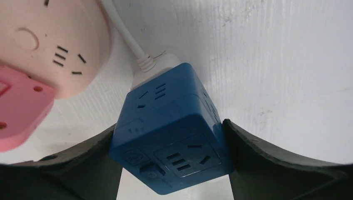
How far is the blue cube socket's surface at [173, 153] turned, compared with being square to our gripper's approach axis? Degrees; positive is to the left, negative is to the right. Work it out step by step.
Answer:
Normal (right, down, forward): (0.07, 0.54, -0.84)
Fingers: (0.00, -0.77, 0.64)
Result: -4
